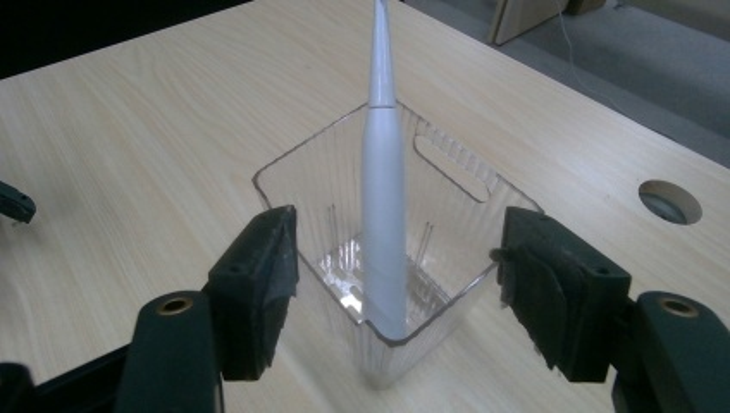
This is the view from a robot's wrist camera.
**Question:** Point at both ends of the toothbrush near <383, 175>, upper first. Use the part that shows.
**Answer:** <380, 0> and <385, 338>

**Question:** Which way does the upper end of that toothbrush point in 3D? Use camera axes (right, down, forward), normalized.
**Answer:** x=-0.01, y=-1.00, z=0.00

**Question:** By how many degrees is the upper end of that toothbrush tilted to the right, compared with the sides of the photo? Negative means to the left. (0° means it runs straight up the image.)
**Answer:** -1

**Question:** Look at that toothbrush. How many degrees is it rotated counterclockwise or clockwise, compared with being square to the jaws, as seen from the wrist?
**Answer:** 1 degree CCW

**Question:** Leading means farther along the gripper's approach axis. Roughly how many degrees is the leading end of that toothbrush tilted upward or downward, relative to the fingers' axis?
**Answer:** 72 degrees up

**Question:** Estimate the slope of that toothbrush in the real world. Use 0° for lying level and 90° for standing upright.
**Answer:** 37 degrees

